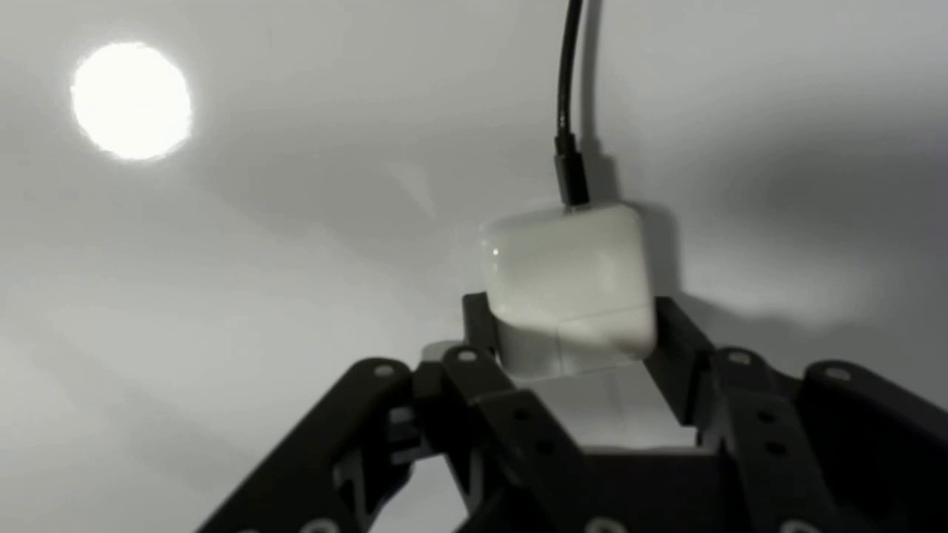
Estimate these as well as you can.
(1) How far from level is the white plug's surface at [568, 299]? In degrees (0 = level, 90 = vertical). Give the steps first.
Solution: Normal (right, down, forward): x=0.00, y=-0.01, z=-1.00
Up: x=-0.02, y=0.20, z=-0.98
Result: 12 degrees
